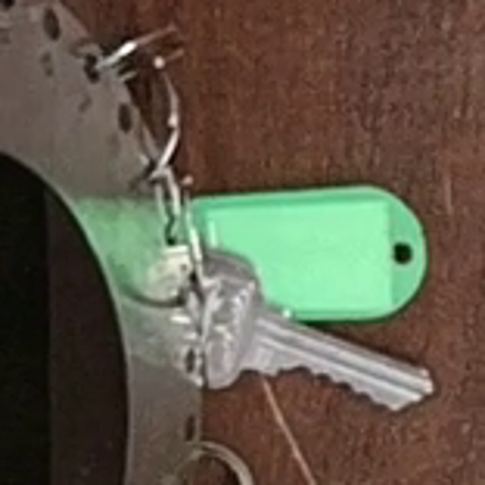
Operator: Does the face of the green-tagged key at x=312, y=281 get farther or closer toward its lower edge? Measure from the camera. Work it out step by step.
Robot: Normal (right, down, forward): [-0.16, 0.20, -0.97]
Result: Farther.
